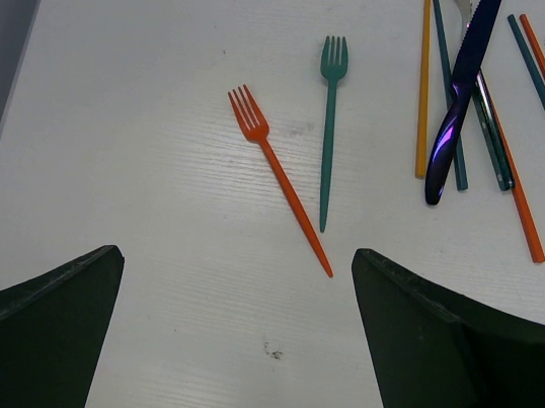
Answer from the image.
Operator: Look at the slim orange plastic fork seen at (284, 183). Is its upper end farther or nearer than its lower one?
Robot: Farther.
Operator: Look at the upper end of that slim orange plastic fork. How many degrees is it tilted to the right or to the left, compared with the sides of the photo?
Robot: Left by 28 deg.
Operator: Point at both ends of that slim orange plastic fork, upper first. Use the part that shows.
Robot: (234, 89) and (333, 276)
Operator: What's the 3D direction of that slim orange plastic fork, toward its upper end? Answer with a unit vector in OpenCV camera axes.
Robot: x=-0.45, y=-0.87, z=0.19
